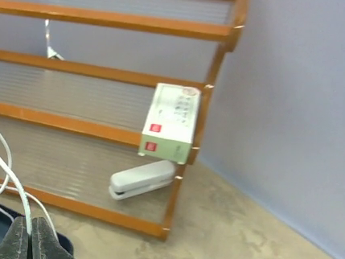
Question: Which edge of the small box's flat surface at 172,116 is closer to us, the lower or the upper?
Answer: lower

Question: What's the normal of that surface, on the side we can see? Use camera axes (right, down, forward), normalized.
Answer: x=0.19, y=-0.75, z=-0.63

